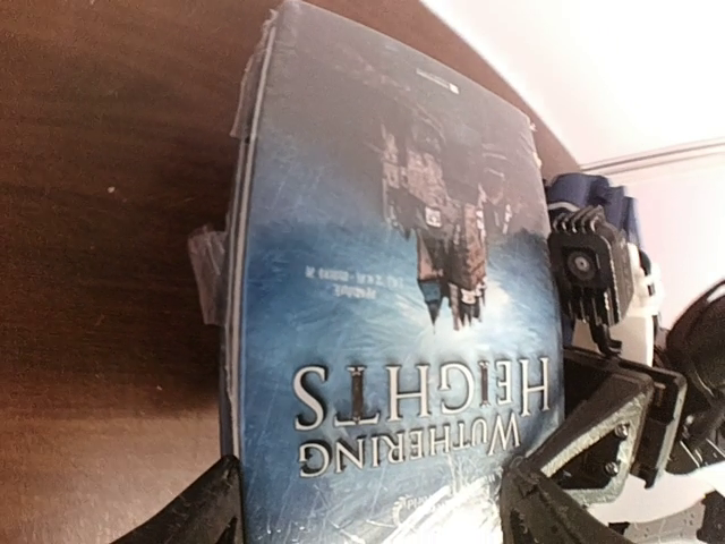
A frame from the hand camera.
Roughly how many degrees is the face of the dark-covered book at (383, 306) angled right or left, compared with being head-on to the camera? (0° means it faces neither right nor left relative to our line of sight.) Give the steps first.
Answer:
Normal (right, down, forward): x=0.50, y=-0.20, z=-0.84
Result: 33 deg right.
